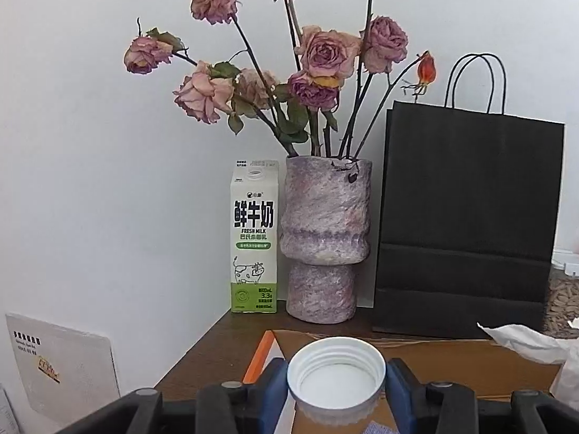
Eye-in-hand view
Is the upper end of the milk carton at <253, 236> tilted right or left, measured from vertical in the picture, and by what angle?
Right by 1 deg
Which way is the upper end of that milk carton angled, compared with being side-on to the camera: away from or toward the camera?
Toward
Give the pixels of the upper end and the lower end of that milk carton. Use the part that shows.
<256, 160> and <253, 312>
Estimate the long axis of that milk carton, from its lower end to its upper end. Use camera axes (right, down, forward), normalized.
x=0.04, y=-0.99, z=-0.11
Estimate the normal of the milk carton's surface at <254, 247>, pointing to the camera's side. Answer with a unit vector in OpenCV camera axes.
x=0.02, y=0.11, z=-0.99
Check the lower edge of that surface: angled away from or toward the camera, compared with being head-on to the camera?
Away
